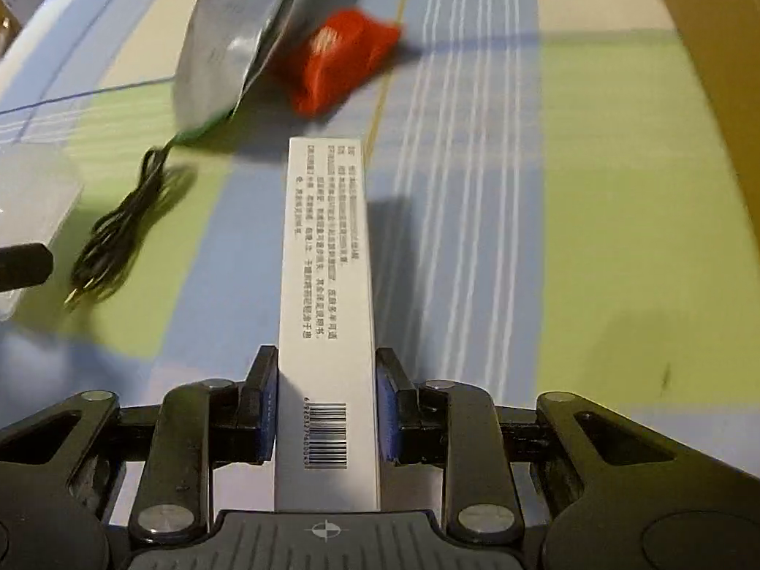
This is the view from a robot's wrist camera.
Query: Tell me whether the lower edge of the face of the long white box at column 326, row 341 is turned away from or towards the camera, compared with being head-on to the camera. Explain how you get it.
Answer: Normal (right, down, forward): [0.04, -0.49, -0.87]
Result: towards the camera
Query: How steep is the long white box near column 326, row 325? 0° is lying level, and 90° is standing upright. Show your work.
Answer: Ends: upper column 323, row 137; lower column 329, row 511
Axis, lower to upper (right, down, forward): [-0.07, -0.87, 0.49]
Up: [-0.26, -0.43, -0.87]
Result: 2 degrees
